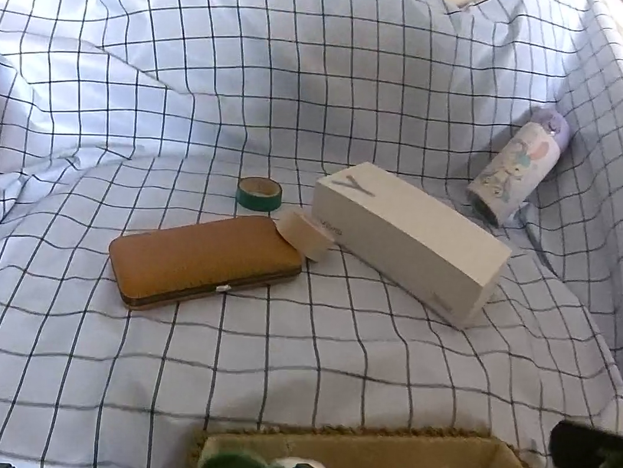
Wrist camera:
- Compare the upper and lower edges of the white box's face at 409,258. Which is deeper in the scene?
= Lower
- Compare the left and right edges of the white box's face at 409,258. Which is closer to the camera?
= Right
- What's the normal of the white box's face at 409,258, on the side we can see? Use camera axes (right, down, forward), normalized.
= [-0.64, 0.31, -0.71]
